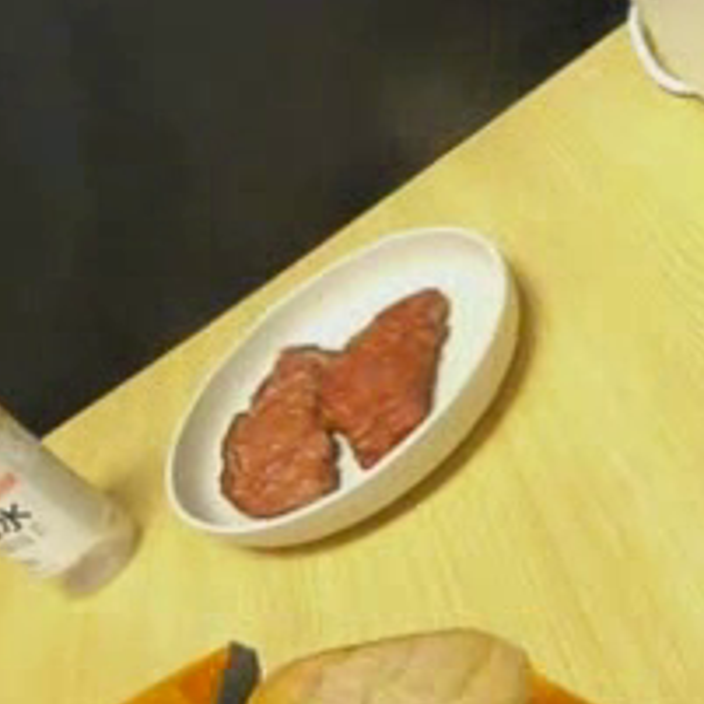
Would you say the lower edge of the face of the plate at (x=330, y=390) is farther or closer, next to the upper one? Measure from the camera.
closer

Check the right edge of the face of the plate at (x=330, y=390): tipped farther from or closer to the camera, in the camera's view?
closer

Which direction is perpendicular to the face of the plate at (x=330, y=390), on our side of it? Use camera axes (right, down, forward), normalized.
(-0.60, -0.62, -0.50)

